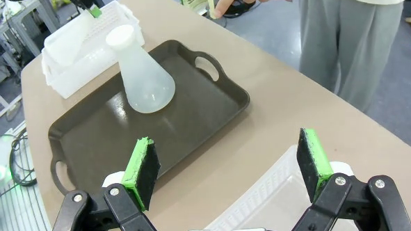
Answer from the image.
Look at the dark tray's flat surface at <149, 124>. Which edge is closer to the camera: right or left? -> The right edge.
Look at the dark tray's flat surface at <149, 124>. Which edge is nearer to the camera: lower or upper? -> The lower edge.
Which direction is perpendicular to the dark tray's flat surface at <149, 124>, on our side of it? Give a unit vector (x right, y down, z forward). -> (-0.22, -0.54, -0.81)
